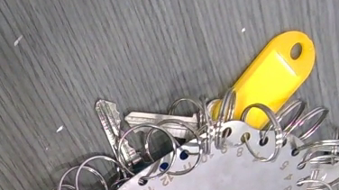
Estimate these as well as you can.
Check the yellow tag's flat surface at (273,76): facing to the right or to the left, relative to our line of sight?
Right.
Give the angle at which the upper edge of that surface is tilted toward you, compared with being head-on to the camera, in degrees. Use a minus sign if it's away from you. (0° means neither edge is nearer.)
4
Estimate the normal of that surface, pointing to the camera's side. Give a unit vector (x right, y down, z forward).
(0.41, 0.06, -0.91)
